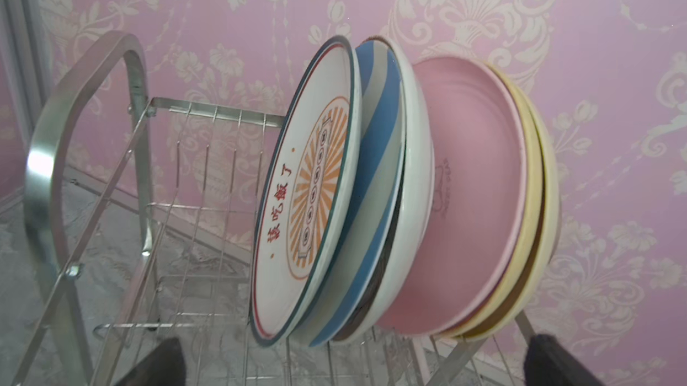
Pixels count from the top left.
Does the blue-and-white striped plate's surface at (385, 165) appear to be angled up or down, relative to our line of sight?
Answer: up
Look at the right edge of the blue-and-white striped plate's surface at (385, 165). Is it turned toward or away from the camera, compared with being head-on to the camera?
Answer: toward
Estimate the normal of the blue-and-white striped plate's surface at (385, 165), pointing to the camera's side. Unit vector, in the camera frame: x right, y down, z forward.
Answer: [-0.87, -0.25, -0.42]
